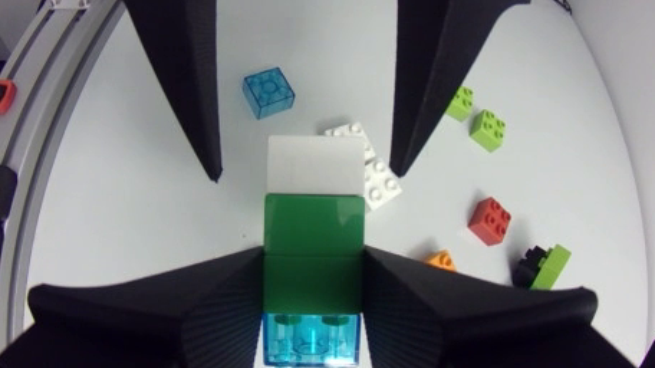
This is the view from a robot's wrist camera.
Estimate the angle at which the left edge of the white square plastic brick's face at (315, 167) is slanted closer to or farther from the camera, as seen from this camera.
closer by 1 degree
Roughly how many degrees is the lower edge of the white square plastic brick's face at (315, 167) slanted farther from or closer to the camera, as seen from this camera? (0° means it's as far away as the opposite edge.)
closer by 10 degrees
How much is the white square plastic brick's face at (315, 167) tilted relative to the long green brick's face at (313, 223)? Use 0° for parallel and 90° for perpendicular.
1 degree
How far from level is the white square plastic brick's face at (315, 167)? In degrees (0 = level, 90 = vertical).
18 degrees
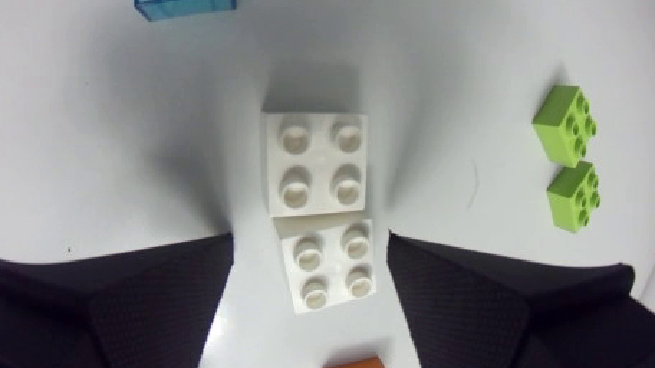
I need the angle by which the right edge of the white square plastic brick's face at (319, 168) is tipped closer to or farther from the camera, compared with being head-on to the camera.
farther by 14 degrees
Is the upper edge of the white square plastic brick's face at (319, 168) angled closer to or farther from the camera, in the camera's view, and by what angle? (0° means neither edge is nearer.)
closer by 11 degrees
